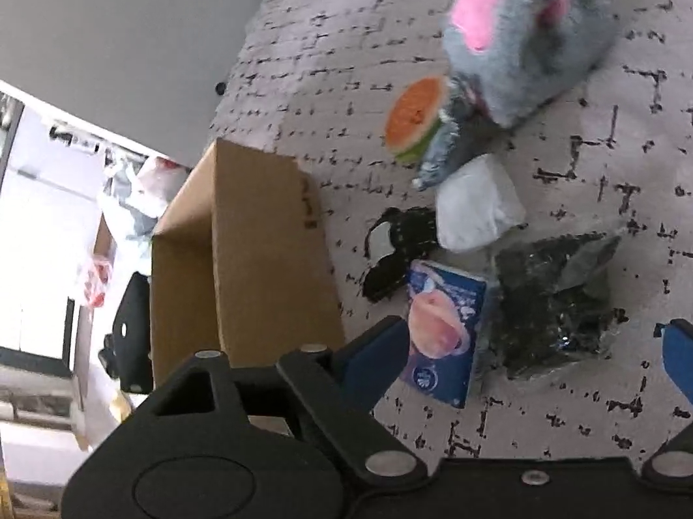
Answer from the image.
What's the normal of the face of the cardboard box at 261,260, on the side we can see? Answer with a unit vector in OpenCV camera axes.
(0.60, -0.46, -0.66)
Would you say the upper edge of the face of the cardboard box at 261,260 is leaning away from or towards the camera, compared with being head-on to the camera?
away from the camera
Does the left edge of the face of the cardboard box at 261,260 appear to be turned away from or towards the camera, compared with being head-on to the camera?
towards the camera
